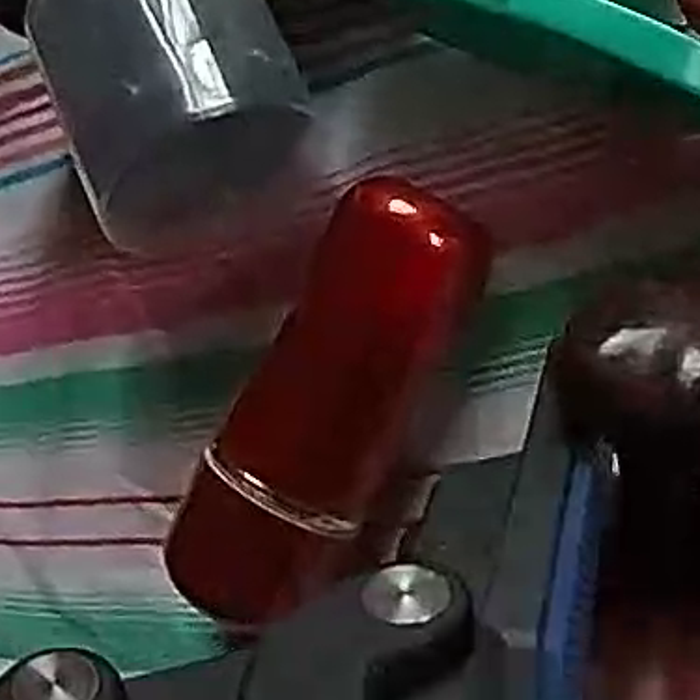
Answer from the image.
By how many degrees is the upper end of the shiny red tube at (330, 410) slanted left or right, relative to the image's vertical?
27 degrees right

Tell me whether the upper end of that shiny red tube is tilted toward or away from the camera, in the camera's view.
toward the camera

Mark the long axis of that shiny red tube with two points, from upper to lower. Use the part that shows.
(440, 197) and (225, 624)

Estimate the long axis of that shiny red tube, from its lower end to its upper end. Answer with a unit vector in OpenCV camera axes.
(0.46, -0.87, -0.18)

